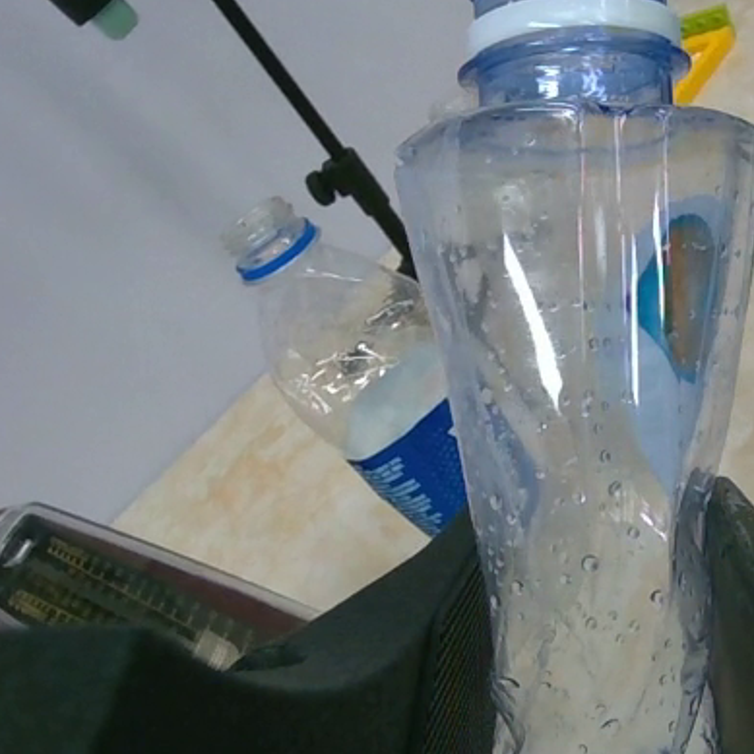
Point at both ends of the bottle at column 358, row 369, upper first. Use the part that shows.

column 262, row 202 and column 449, row 525

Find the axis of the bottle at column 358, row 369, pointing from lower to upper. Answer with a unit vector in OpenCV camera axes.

x=-0.46, y=-0.83, z=-0.31

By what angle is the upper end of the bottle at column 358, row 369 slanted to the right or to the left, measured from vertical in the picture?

30° left

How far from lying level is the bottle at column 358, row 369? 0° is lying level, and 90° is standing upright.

74°

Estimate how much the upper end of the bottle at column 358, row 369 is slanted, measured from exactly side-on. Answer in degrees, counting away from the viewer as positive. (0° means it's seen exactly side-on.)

-18

